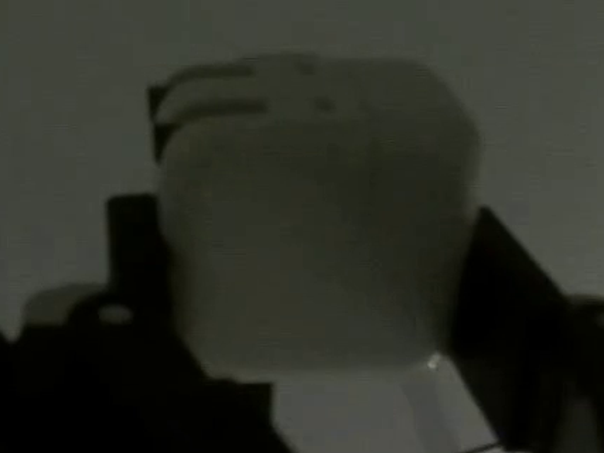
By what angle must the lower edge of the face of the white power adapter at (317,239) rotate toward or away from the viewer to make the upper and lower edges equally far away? Turn it toward the viewer by 31 deg.
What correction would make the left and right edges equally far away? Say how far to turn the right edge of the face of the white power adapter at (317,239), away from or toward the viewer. Turn it toward the viewer by 13 deg.
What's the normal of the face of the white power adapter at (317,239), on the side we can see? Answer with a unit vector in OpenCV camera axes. (0.18, 0.50, -0.85)
